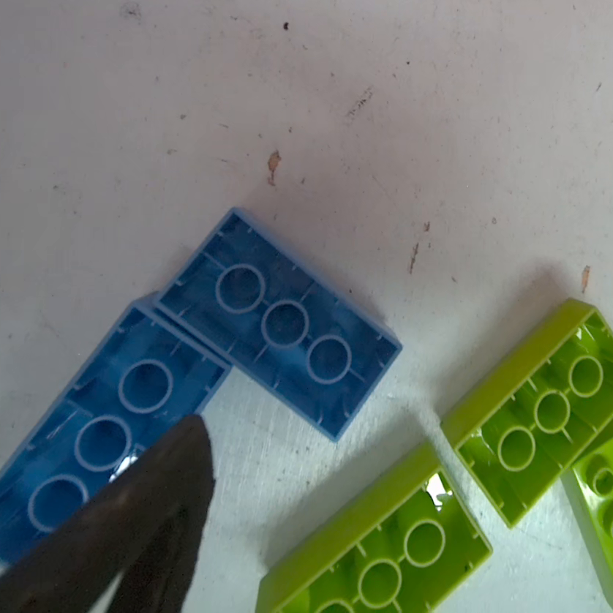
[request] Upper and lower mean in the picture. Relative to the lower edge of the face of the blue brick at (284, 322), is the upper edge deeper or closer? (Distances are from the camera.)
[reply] Closer
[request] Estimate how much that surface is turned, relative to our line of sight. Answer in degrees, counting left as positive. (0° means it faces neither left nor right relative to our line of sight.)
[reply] 0
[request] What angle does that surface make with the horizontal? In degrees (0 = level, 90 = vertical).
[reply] 3 degrees
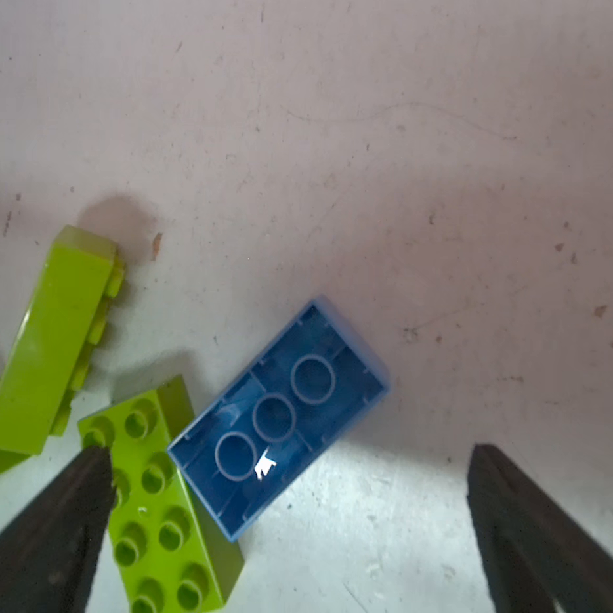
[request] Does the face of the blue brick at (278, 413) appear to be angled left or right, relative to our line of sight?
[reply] Left
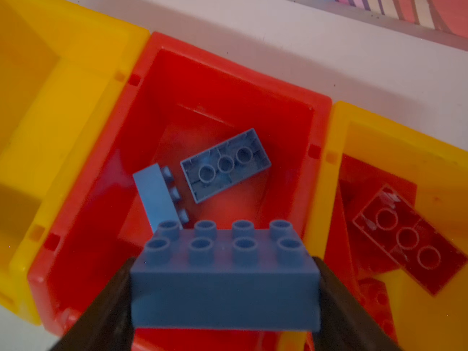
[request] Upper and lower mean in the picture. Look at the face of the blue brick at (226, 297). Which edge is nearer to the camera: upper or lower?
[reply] Upper
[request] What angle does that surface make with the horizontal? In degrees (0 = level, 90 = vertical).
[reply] 24 degrees
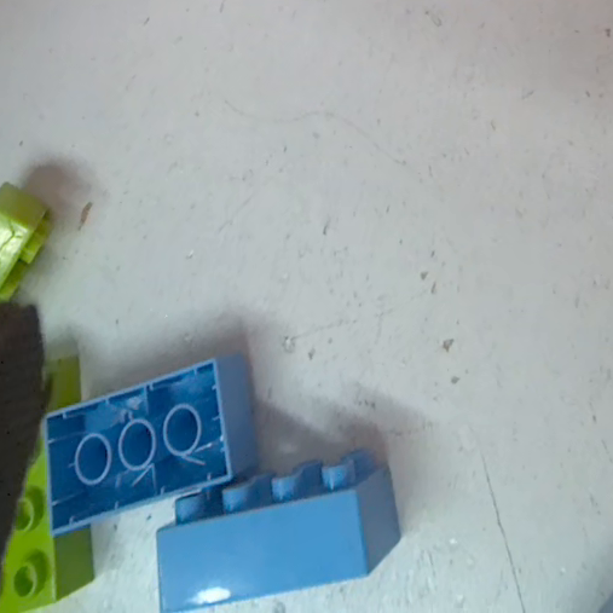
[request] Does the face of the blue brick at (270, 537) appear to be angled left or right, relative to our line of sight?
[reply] Left
